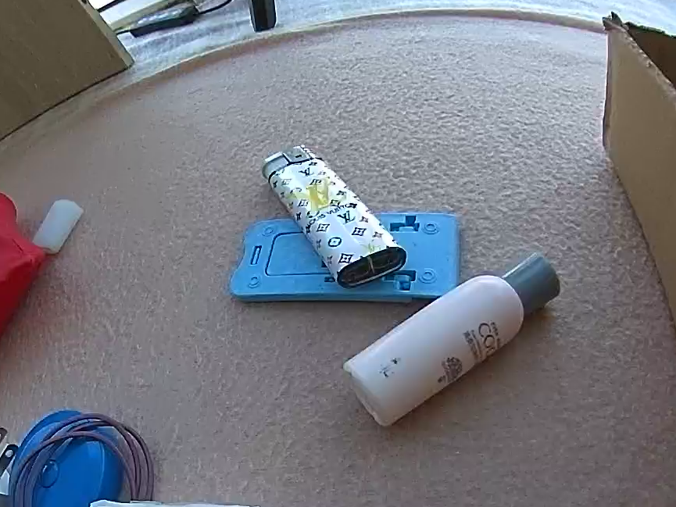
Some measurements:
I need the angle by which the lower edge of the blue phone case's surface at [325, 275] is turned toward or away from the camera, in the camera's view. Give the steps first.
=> Normal (right, down, forward): (-0.28, -0.63, -0.73)
Result: Toward by 38°
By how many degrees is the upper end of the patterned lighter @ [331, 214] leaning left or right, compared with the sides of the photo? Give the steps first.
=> Ends: upper [278, 149]; lower [379, 282]
Result: Left by 37°
